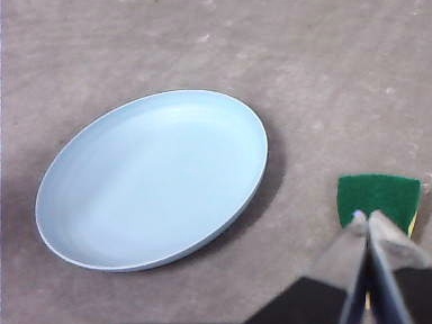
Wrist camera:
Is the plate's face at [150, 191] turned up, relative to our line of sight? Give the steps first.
Normal (right, down, forward): (-0.30, -0.64, -0.71)
Result: Yep.

